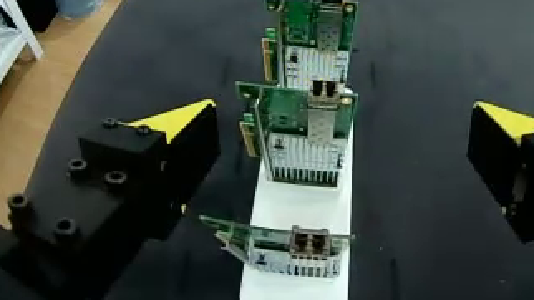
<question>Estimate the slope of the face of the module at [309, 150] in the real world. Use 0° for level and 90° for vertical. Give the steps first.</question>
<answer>Normal (right, down, forward): (-0.15, 0.86, -0.49)
Up: (-0.08, -0.44, -0.89)
Result: 86 degrees</answer>
